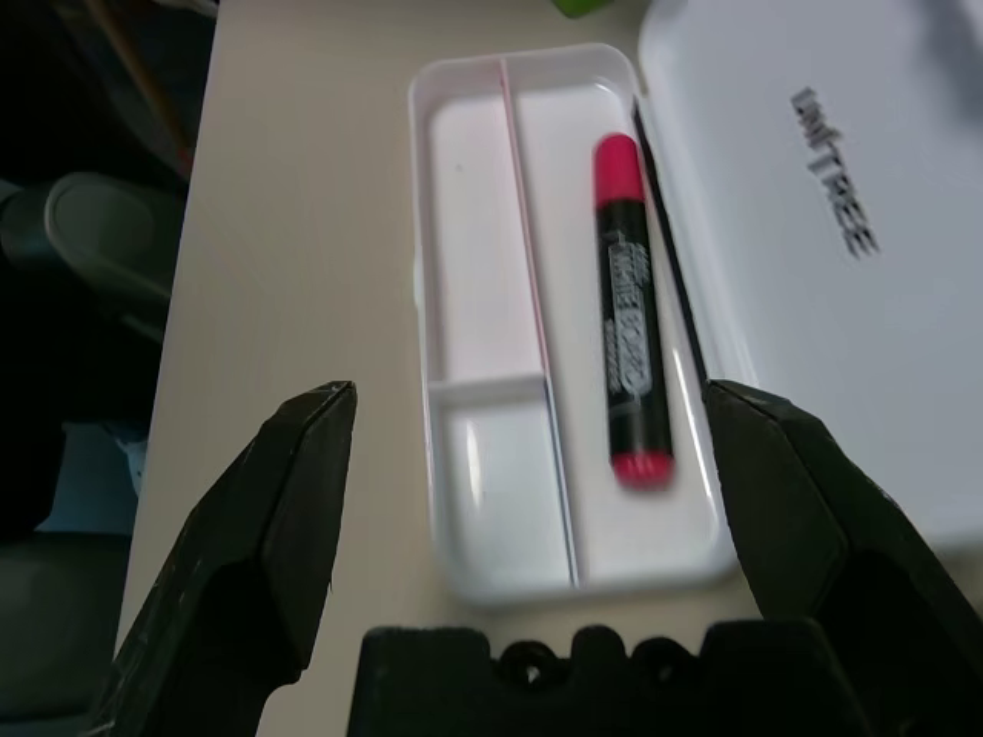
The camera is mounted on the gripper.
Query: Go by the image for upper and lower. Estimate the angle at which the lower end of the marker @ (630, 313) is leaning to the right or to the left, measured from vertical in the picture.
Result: 4 deg right
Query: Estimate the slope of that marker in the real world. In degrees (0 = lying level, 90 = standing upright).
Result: 0 deg
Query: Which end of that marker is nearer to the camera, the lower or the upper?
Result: lower
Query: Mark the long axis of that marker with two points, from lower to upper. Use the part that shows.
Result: (642, 487) and (616, 134)
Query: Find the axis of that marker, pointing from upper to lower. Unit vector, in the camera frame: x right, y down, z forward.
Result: (-0.02, 0.92, -0.39)
